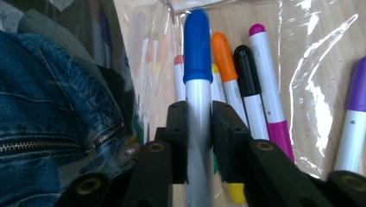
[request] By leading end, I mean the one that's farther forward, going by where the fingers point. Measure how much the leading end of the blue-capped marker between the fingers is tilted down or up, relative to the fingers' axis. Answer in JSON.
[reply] {"direction": "up", "degrees": 58}
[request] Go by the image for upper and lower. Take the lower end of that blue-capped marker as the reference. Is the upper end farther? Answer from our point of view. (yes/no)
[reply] Yes.
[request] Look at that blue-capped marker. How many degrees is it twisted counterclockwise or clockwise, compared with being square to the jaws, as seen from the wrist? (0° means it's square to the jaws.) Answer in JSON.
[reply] {"direction": "clockwise", "degrees": 1}
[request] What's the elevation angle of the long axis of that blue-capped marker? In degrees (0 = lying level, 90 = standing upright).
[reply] 17 degrees.
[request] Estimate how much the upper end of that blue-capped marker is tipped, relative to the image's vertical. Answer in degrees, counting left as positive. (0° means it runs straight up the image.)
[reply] 0
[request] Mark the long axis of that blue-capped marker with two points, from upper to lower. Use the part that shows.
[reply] (198, 10) and (199, 206)
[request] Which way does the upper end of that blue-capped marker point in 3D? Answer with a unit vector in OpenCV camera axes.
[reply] (0.02, -0.97, 0.24)
